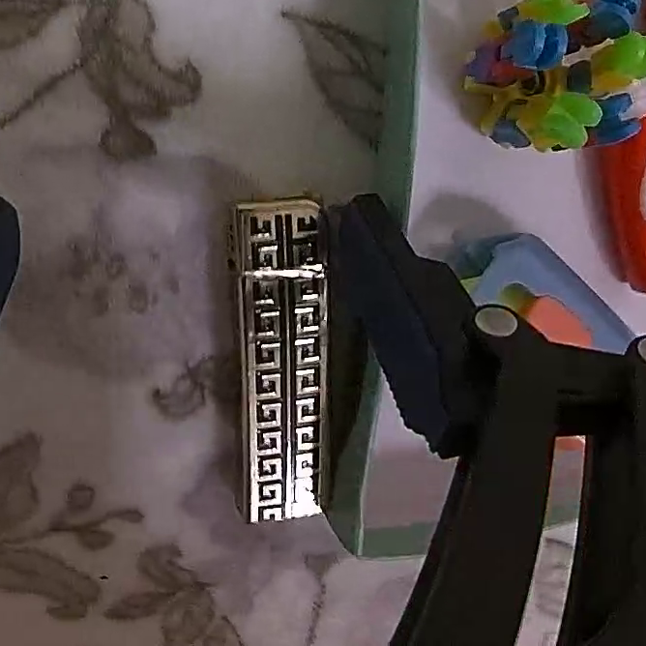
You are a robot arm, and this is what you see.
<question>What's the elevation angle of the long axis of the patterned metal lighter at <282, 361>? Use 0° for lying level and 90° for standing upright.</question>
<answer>0 degrees</answer>
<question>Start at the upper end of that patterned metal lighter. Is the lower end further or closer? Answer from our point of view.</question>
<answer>Further</answer>
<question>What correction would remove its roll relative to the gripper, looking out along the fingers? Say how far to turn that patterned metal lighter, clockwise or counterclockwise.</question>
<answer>Turn it clockwise by 4 degrees</answer>
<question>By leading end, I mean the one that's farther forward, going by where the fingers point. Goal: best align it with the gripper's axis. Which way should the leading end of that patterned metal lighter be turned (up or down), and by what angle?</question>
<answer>Turn it down by 63 degrees</answer>
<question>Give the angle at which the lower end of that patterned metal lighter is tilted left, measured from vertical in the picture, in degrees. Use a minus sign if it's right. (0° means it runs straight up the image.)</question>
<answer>-2</answer>
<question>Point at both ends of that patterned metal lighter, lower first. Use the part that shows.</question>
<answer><286, 520> and <273, 200></answer>
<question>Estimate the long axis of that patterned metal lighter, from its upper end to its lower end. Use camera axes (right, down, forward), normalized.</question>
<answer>[0.06, 0.96, 0.26]</answer>
